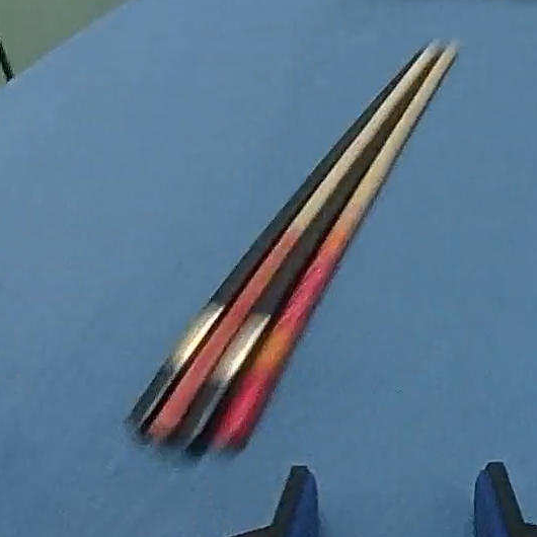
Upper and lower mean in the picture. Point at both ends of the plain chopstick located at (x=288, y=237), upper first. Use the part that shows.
(x=438, y=45) and (x=151, y=439)
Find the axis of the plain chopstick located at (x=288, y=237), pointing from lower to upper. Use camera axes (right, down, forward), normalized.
(0.46, -0.64, 0.62)
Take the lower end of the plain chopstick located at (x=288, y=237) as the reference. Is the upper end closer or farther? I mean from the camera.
farther
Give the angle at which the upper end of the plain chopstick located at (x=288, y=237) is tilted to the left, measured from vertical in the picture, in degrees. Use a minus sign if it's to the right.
-36
